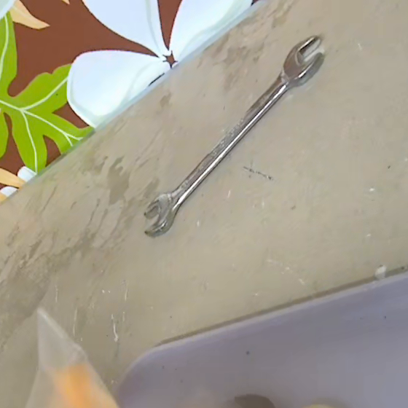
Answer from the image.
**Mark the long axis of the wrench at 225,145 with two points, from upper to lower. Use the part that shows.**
322,42 and 145,231

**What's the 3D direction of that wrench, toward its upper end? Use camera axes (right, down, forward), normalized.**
[0.74, -0.65, -0.17]

